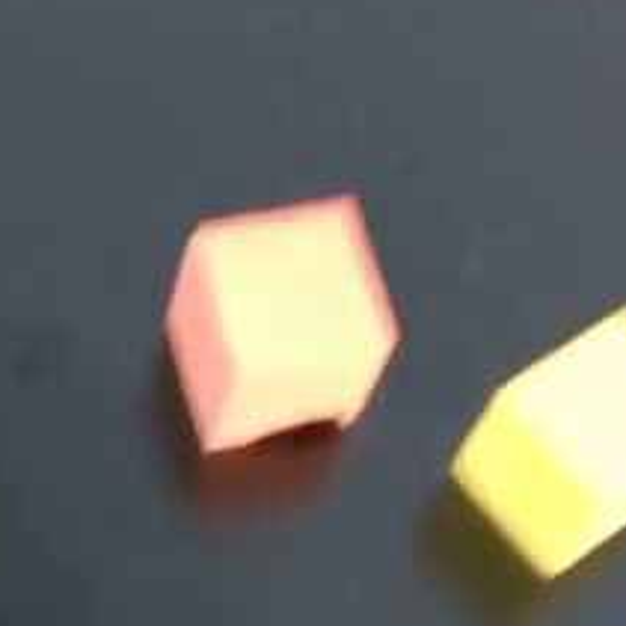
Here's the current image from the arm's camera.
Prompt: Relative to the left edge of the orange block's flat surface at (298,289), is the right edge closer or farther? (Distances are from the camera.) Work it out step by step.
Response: Normal (right, down, forward): [0.23, -0.49, -0.84]
Result: Farther

